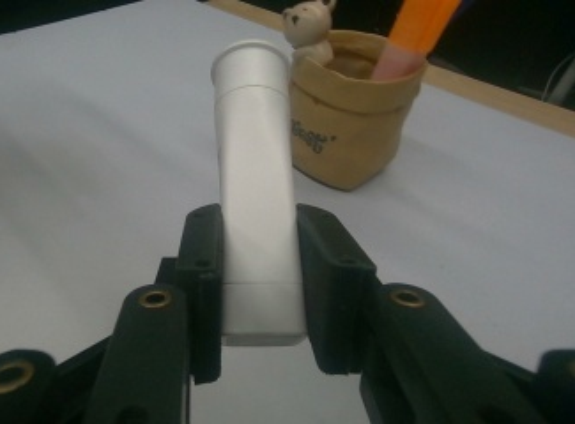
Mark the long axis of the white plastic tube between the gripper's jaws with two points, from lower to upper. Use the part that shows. [259, 345] and [251, 40]
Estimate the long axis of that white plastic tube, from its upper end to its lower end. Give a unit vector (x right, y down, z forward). [0.06, 0.91, -0.41]
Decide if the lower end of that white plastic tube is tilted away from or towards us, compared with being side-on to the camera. Towards us
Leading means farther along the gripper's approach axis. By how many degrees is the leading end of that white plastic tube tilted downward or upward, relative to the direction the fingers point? Upward by 48°
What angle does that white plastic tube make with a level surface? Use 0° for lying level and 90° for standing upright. 22°
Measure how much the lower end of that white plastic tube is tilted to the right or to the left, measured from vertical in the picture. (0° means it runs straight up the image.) To the right by 2°
